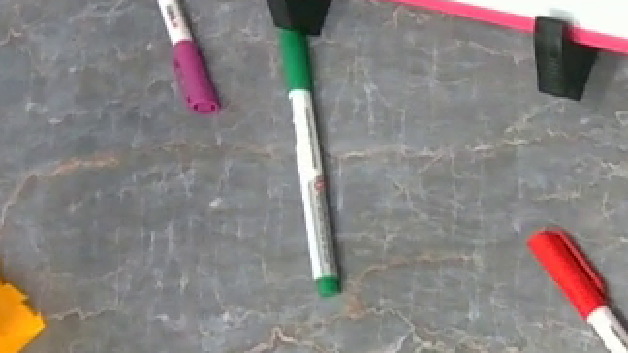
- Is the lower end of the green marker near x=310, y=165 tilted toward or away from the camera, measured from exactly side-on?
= toward
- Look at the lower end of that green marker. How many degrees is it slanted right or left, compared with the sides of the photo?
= 8° right
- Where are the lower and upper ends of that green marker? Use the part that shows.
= x=328, y=295 and x=292, y=29
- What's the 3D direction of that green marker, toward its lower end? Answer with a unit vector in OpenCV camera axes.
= [0.10, 0.93, -0.36]
